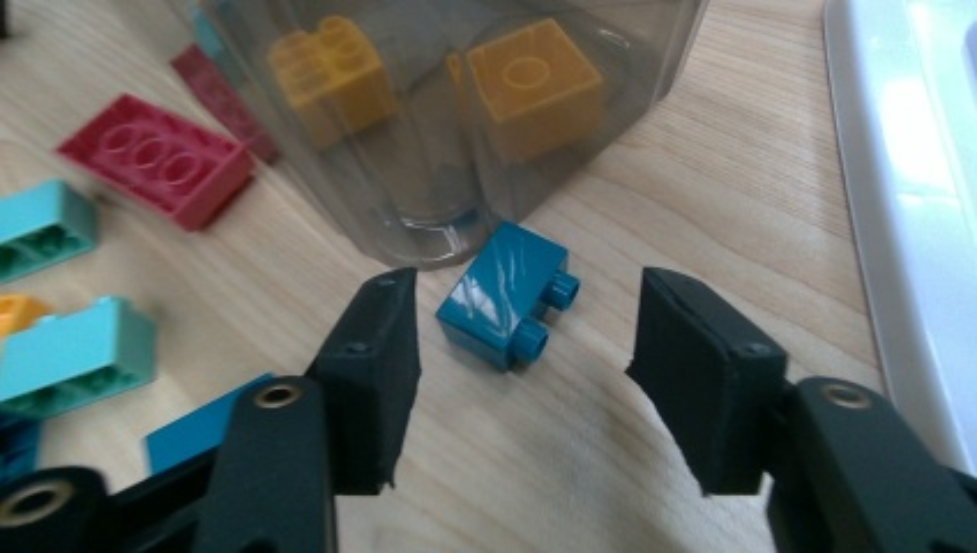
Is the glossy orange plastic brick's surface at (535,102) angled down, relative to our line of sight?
Yep.
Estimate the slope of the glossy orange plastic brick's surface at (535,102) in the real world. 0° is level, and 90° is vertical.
87°.
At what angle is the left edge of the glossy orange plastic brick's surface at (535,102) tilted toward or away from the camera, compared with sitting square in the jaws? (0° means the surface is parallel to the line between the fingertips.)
Toward by 41°.
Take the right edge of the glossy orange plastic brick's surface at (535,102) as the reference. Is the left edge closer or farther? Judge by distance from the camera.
Closer.
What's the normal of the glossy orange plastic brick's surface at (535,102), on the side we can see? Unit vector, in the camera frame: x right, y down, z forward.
[0.65, 0.65, -0.39]
